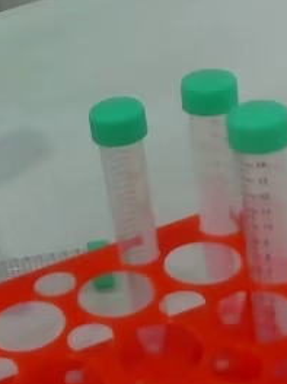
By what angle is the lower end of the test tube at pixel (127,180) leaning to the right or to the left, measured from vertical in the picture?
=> Right by 10 degrees
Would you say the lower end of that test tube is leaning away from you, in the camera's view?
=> Yes
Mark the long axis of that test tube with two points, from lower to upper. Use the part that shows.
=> (142,264) and (112,98)
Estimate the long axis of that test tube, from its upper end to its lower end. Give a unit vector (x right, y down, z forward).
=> [0.12, 0.76, 0.64]
